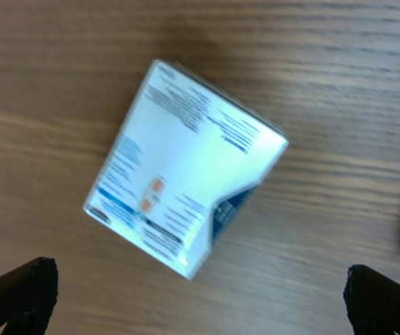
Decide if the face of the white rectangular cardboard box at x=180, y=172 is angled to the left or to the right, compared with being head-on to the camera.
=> To the left.
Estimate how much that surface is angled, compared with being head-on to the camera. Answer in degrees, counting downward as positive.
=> 18
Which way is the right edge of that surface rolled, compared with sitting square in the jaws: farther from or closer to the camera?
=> Closer to the camera.
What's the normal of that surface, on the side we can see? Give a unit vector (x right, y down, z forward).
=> (-0.23, 0.27, -0.93)
